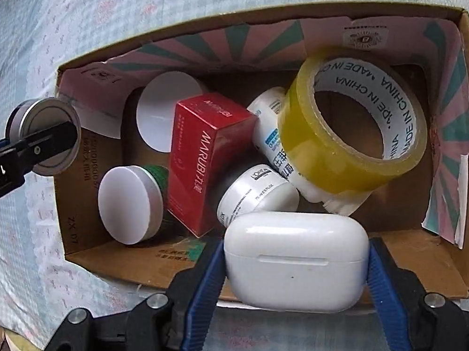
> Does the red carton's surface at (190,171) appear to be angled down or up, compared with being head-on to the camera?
Down.
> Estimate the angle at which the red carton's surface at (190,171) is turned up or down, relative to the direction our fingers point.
Down by 9 degrees.
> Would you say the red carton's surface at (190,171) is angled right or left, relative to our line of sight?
Left.
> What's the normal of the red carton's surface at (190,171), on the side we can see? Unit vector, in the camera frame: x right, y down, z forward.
[-0.65, 0.37, -0.67]
